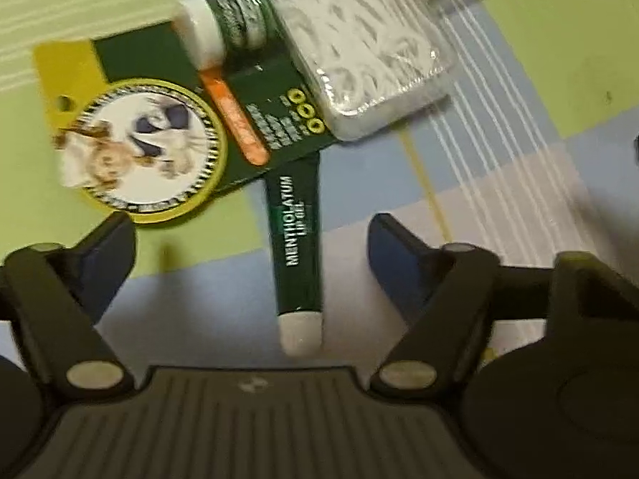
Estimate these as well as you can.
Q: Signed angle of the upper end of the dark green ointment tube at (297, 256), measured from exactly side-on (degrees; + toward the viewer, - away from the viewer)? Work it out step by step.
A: Ends: upper (292, 154); lower (301, 356)
Axis, lower to upper (right, down, forward): [-0.07, -0.95, 0.31]
Result: -17
